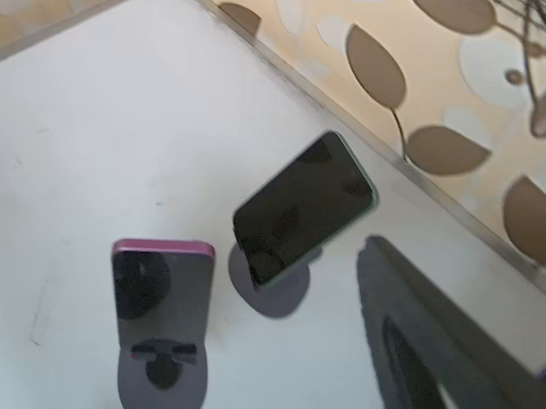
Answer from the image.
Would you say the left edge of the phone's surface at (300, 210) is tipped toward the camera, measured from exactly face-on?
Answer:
no
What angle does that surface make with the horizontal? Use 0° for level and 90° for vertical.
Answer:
55 degrees
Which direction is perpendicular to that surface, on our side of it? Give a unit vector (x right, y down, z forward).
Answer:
[-0.59, -0.02, -0.81]
